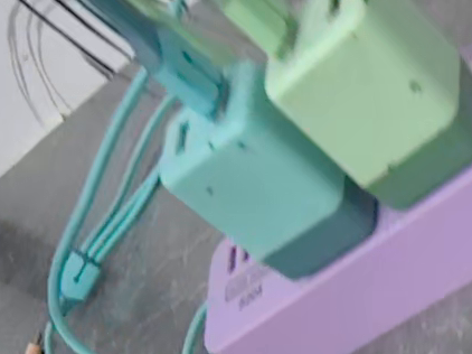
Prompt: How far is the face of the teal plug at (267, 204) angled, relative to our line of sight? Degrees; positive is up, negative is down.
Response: -44

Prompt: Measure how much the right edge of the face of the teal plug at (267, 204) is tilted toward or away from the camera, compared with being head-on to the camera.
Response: 13 degrees toward

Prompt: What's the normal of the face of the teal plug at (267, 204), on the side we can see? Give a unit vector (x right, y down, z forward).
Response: [-0.18, 0.67, -0.72]

